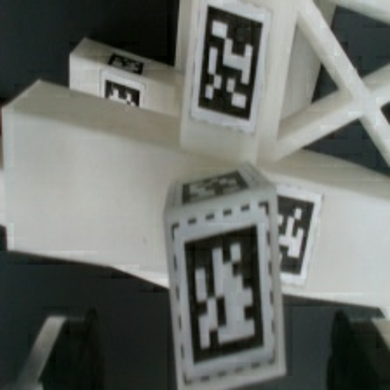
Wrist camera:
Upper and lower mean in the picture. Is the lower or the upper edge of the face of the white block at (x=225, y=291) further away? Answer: lower
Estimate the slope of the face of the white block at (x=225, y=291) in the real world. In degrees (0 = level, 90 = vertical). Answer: 13°
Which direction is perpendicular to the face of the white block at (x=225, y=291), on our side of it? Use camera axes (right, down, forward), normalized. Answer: (0.03, 0.15, -0.99)
